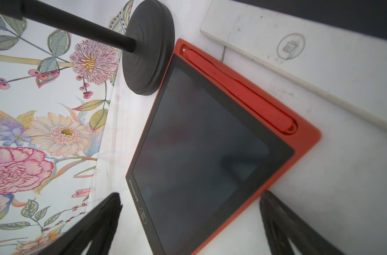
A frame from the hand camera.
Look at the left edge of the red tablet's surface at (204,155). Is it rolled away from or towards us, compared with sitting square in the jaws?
away
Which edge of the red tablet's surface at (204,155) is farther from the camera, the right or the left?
the left edge
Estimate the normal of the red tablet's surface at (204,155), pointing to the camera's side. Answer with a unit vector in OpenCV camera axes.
(-0.69, 0.02, -0.73)
